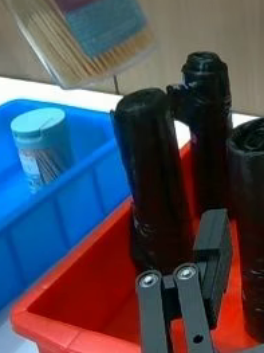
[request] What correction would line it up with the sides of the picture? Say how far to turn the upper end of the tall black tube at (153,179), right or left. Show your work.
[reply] Ends: upper (140,89); lower (167,273)
Result: Turn it 8 degrees right
